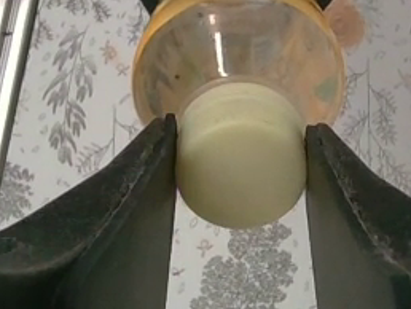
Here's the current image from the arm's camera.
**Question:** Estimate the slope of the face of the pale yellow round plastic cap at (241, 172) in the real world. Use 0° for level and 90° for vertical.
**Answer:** 30 degrees

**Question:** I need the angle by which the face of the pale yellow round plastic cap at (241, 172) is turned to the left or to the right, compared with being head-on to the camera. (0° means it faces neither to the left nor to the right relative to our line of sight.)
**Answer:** 4 degrees right

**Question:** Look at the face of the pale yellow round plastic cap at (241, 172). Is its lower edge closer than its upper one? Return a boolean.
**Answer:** False

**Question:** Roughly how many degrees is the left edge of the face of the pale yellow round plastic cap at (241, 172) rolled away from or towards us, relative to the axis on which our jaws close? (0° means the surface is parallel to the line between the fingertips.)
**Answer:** 5 degrees towards

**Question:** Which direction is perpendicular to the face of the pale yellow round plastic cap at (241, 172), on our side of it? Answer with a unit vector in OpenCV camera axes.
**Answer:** (0.01, 0.37, -0.93)

